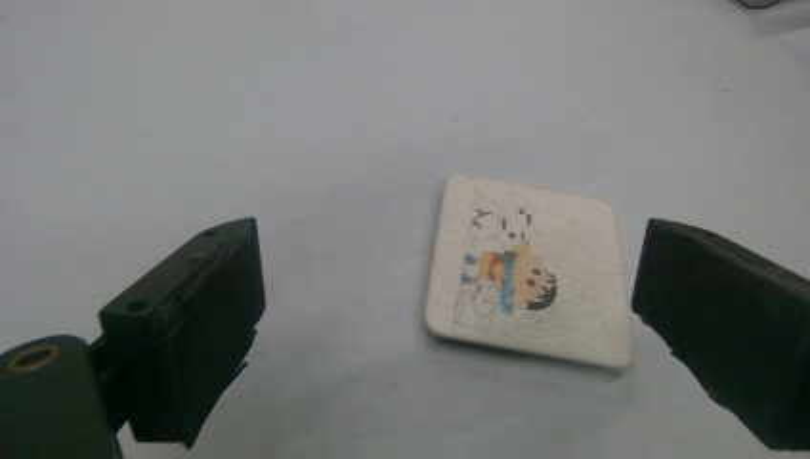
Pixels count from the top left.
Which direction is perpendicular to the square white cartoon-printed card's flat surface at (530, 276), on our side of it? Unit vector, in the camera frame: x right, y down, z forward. x=0.06, y=-0.55, z=-0.83
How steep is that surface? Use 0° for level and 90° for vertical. 1 deg
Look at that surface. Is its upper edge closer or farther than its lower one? farther
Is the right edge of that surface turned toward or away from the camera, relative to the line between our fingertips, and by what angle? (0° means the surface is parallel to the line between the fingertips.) 4 deg away from the camera
